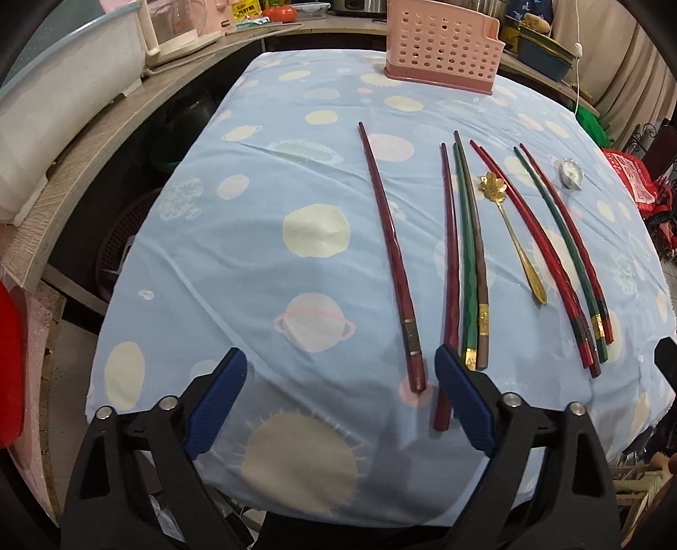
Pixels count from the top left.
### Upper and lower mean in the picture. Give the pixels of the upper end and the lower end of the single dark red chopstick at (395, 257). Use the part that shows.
(360, 122) and (419, 394)

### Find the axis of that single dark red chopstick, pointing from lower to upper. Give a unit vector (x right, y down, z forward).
[-0.08, -0.89, 0.45]

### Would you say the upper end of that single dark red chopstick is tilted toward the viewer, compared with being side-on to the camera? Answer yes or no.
no

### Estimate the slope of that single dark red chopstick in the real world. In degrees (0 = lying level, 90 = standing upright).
0 degrees

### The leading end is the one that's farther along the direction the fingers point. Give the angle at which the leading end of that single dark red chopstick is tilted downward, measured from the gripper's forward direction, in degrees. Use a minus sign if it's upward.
-48

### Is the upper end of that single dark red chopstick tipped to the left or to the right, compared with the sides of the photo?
left

